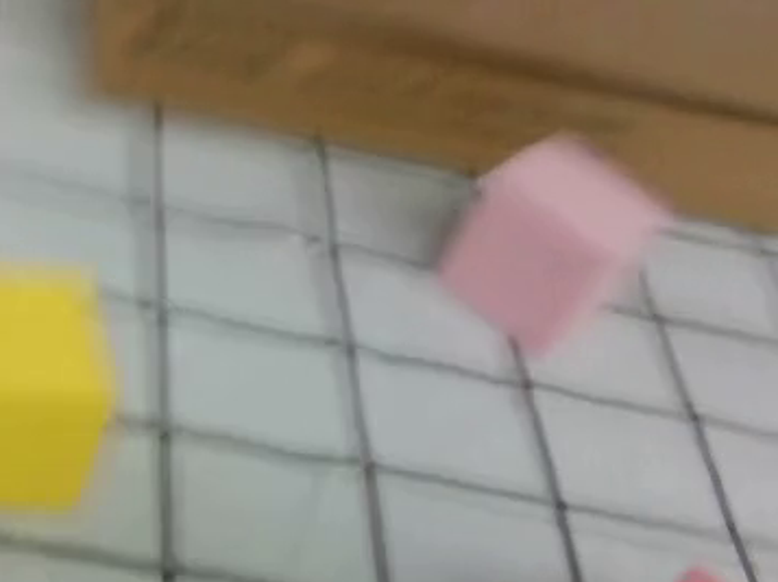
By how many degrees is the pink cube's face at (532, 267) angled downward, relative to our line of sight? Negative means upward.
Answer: 19
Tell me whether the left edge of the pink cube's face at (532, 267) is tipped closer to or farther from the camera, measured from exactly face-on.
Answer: farther from the camera
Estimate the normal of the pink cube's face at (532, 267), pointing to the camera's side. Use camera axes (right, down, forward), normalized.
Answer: (-0.53, 0.31, -0.79)
